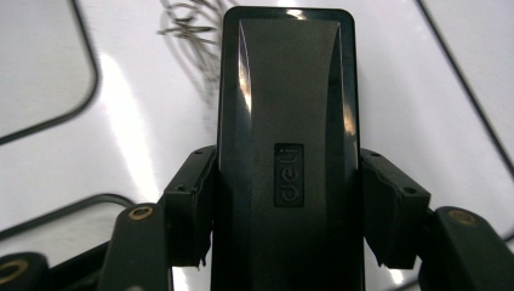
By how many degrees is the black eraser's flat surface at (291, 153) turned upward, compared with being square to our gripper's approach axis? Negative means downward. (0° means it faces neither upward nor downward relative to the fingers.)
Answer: 26
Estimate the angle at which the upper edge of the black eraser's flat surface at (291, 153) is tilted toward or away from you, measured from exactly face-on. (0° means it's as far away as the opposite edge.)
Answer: 6° away from me
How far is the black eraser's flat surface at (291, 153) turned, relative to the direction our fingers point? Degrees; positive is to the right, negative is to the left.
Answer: -2
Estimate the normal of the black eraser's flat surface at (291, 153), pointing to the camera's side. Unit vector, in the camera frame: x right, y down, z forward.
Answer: x=-0.02, y=-0.14, z=-0.99
